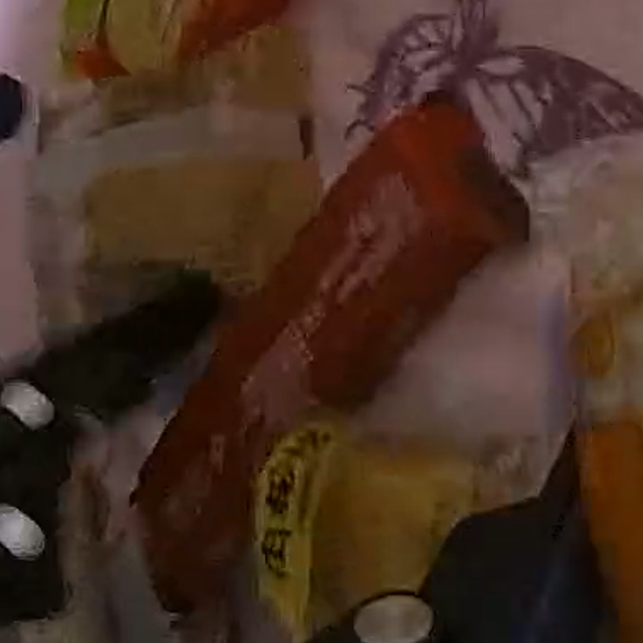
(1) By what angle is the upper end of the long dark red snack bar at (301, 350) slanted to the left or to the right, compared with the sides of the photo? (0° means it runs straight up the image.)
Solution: to the right by 40 degrees
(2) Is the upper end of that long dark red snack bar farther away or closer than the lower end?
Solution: closer
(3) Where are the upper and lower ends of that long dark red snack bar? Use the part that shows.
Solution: (492, 134) and (126, 572)
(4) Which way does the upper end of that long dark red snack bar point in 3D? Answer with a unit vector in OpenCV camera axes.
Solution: x=0.55, y=-0.62, z=-0.56
